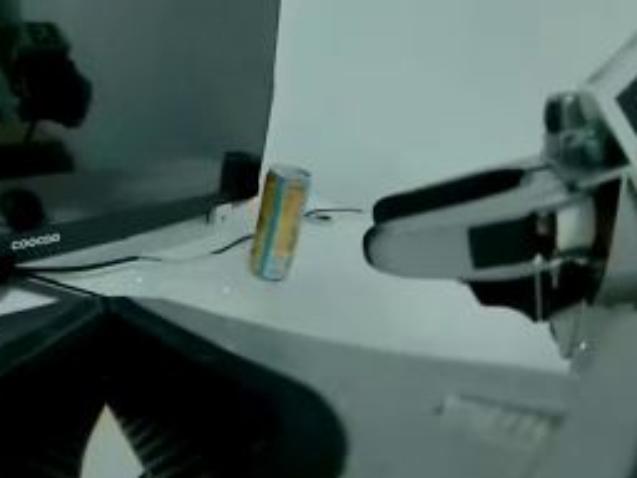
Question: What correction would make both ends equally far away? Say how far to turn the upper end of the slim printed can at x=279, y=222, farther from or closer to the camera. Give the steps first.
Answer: Ends: upper x=289, y=166; lower x=266, y=279
Axis, lower to upper (right, down, forward): [0.22, -0.90, -0.38]
Result: turn it 22° farther from the camera

